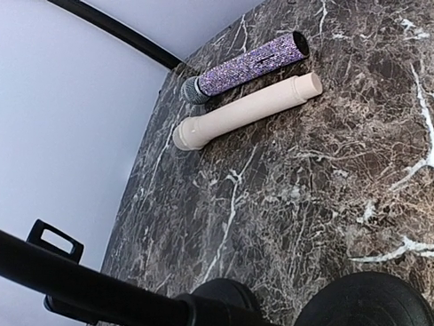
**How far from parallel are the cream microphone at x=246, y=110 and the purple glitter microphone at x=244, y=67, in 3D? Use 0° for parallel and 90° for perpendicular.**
6°

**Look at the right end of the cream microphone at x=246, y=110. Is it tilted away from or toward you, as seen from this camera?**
toward me

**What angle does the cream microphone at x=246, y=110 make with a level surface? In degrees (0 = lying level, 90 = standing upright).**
3°

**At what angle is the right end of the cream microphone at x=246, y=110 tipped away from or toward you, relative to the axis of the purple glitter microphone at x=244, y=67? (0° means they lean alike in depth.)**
6° away from me

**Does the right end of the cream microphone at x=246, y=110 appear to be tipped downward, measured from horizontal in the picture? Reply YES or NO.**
NO

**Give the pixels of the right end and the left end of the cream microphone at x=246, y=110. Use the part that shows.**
x=320, y=81 and x=174, y=142

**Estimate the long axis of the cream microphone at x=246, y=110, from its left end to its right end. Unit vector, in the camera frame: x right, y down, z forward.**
[0.69, -0.22, -0.69]

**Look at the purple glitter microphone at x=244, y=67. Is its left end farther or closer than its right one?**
farther

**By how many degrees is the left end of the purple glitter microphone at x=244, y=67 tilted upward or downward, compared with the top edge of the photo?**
26° downward

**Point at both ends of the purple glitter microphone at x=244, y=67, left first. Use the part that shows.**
x=185, y=98 and x=305, y=39

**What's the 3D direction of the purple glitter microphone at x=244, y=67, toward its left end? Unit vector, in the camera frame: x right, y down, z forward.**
[-0.64, 0.15, 0.76]

